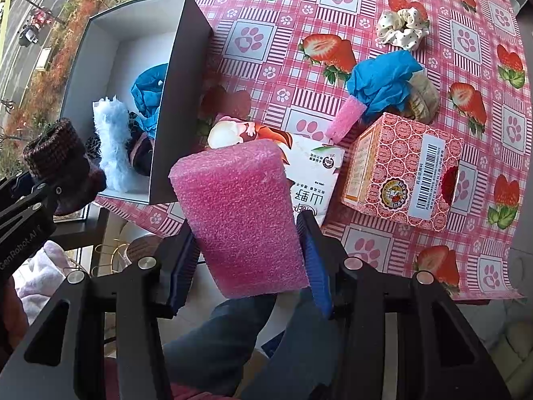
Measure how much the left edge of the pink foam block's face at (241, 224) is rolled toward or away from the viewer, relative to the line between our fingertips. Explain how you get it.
Normal (right, down, forward): x=0.05, y=0.42, z=-0.91
Line between the fingertips: x=1.00, y=0.00, z=0.07
Result: 1 degree away from the viewer.

